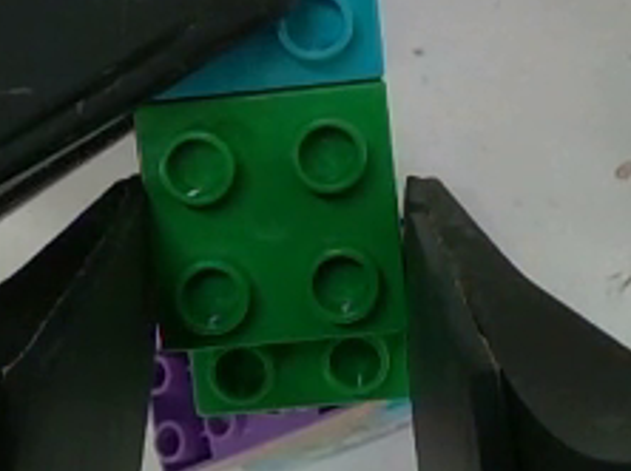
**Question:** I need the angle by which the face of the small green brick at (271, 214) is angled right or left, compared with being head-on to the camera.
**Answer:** 3 degrees left

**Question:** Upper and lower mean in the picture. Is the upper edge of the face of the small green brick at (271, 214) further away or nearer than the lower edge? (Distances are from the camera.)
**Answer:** nearer

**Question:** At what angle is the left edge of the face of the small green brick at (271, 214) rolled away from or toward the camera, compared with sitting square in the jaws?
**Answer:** 0 degrees

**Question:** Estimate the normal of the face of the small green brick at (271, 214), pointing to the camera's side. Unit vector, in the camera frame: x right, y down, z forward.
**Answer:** (-0.02, 0.25, -0.97)

